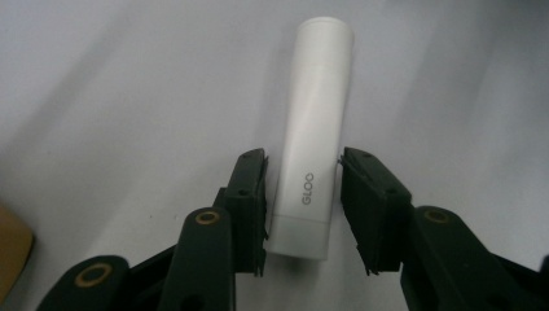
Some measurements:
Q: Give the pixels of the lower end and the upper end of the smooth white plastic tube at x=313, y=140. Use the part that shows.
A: x=298, y=257 and x=328, y=17
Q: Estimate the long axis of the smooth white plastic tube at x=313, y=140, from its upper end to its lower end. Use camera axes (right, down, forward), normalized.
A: (-0.15, 0.95, -0.28)
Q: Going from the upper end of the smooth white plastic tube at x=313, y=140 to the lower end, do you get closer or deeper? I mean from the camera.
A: closer
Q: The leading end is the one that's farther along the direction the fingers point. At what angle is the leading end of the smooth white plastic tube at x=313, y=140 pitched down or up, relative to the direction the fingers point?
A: 56° up
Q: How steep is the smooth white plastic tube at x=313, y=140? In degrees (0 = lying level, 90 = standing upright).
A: 0°
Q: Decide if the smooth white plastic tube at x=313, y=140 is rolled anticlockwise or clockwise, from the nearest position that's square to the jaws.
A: clockwise
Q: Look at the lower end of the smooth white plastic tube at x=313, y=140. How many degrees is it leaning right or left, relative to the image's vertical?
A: 7° left
